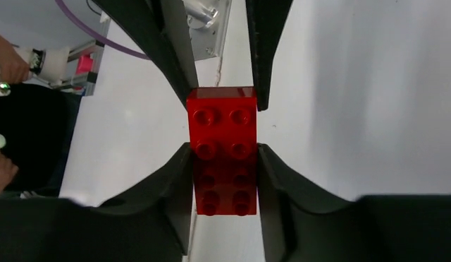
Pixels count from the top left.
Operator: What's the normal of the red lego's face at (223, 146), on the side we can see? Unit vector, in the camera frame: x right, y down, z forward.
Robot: [-0.05, 0.32, -0.94]
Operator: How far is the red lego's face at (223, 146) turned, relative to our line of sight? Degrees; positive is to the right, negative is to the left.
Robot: -4
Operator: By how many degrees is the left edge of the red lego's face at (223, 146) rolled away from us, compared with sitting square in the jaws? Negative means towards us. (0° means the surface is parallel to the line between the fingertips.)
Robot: 3
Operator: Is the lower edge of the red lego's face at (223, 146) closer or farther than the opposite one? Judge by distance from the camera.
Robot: farther
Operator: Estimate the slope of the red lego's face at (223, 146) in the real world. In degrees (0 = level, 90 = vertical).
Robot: 49 degrees
